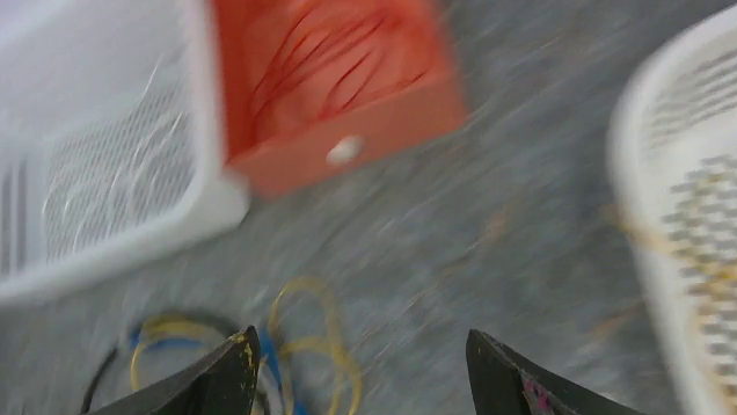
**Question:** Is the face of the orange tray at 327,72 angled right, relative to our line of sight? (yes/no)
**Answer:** no

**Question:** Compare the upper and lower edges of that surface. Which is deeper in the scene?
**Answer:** upper

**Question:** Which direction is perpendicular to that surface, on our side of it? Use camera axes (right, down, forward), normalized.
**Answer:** x=-0.36, y=-0.32, z=-0.88

